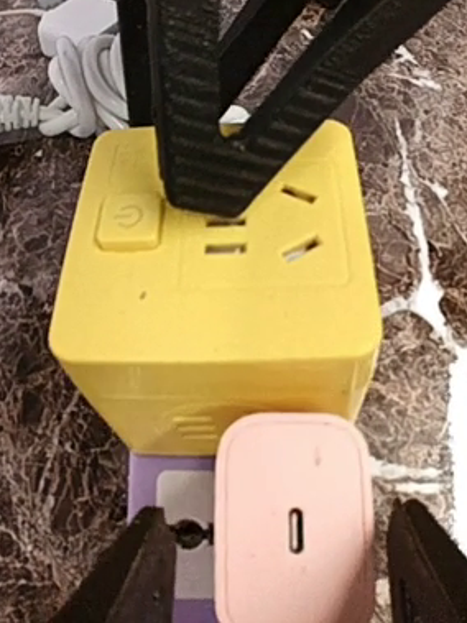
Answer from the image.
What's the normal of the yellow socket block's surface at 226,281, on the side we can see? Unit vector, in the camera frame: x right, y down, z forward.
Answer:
x=-0.09, y=-0.48, z=-0.87
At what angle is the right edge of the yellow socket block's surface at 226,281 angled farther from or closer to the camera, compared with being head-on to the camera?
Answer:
closer by 7 degrees
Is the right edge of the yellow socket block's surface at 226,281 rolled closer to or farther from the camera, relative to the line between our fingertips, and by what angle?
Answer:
closer by 1 degree
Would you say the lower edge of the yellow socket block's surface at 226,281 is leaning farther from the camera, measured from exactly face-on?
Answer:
nope
